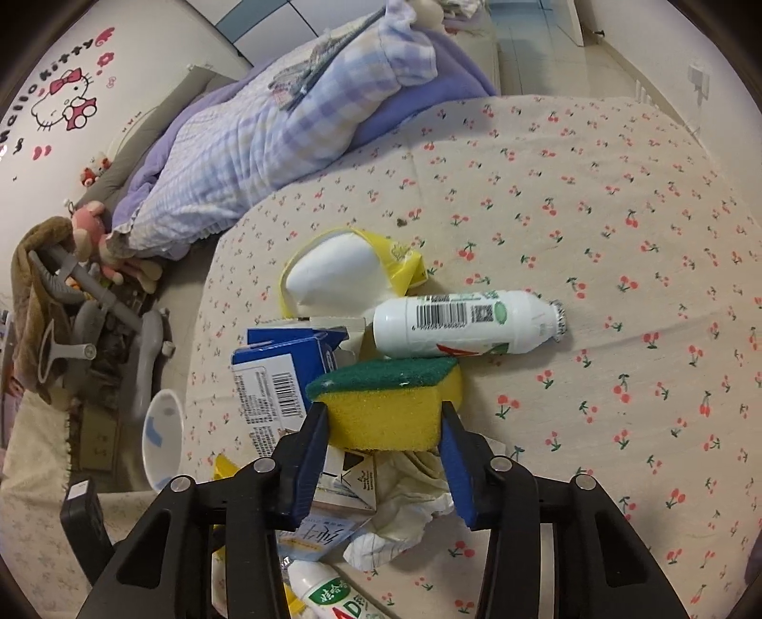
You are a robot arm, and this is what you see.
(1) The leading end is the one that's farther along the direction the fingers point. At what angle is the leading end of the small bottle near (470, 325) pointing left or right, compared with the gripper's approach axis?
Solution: 70 degrees left.
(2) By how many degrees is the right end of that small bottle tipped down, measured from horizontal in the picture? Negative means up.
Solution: -4
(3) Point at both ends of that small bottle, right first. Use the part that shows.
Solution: (565, 318) and (373, 332)
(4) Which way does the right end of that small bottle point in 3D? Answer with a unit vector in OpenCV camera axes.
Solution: x=0.93, y=-0.10, z=-0.36
